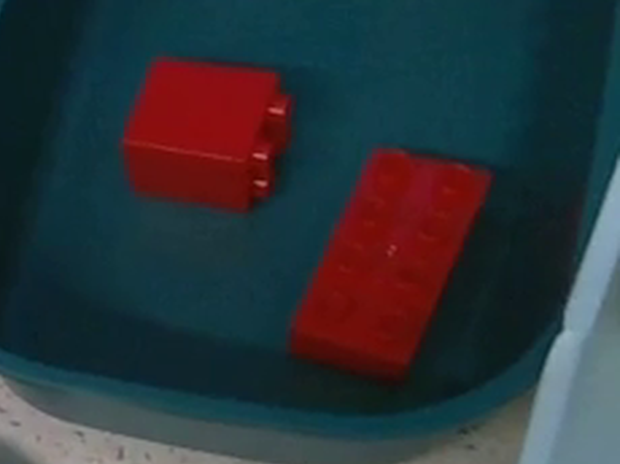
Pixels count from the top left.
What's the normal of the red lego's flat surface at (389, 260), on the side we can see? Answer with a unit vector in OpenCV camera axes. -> x=0.00, y=-0.49, z=-0.87
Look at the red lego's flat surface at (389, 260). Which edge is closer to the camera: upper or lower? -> the lower edge
